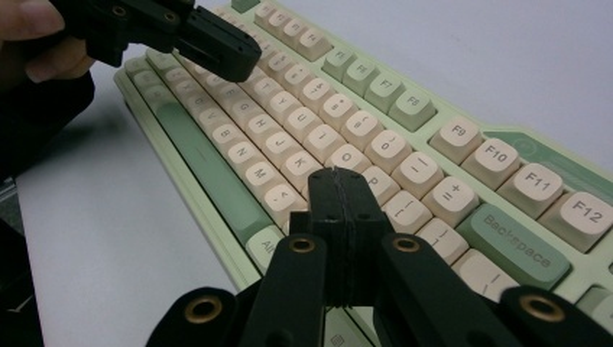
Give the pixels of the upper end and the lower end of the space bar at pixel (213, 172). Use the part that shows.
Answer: (165, 104) and (257, 234)
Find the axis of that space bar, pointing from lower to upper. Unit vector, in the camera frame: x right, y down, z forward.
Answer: (-0.58, -0.59, 0.55)
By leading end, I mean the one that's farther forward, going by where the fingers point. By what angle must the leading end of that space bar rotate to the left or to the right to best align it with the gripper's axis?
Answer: turn it 39° right
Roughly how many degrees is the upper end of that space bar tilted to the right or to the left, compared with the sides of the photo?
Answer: 35° left
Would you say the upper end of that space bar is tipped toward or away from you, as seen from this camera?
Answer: away
